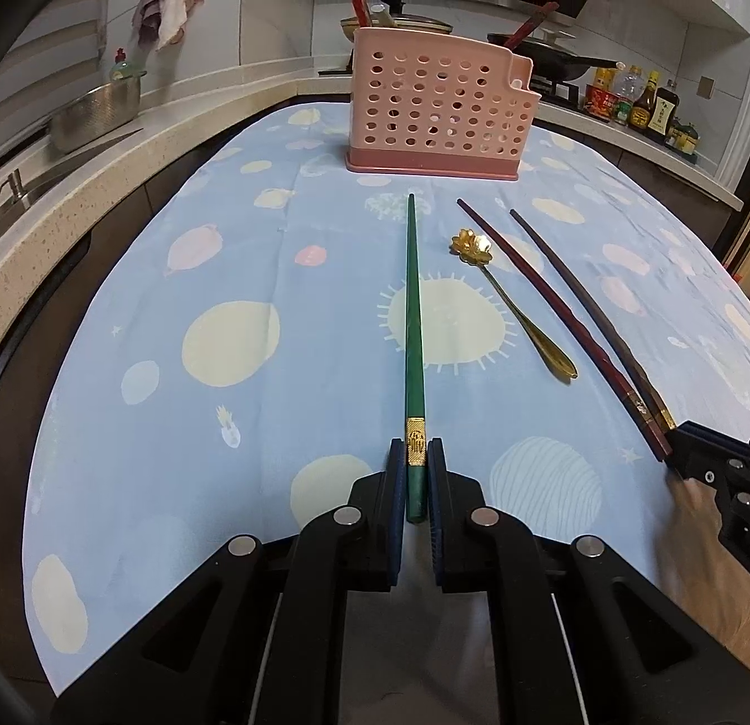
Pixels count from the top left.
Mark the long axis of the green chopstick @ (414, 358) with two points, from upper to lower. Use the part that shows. (411, 194) and (417, 522)
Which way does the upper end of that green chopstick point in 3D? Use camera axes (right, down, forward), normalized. (0.06, -0.79, 0.62)
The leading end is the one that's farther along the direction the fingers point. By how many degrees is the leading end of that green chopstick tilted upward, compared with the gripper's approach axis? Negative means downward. 36
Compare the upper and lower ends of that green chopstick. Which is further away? Upper.
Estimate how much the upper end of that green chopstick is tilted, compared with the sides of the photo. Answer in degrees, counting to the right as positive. -1
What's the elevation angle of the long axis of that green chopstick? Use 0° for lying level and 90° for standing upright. 1 deg.
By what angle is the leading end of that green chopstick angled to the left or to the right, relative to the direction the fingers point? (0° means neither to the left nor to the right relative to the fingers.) 1 deg left.
